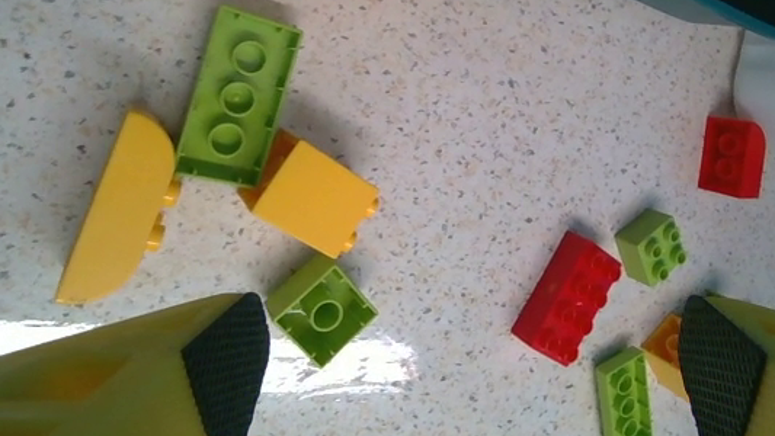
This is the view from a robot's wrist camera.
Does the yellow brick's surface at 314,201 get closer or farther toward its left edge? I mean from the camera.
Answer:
Closer.
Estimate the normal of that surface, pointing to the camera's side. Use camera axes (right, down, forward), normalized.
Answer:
(0.38, 0.27, -0.89)
